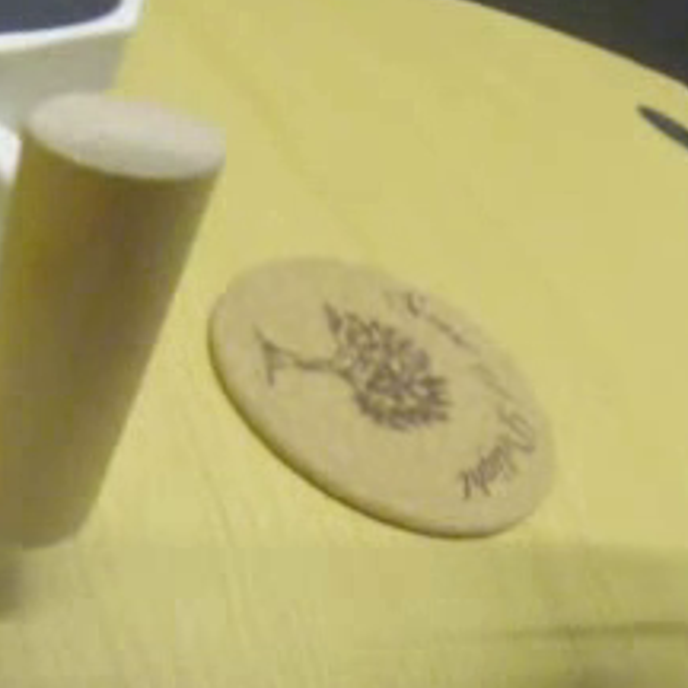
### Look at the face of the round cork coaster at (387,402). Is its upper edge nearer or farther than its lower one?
Farther

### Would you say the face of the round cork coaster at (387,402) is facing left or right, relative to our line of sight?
Right

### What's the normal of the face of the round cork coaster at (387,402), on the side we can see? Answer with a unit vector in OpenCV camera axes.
[0.45, -0.69, -0.57]

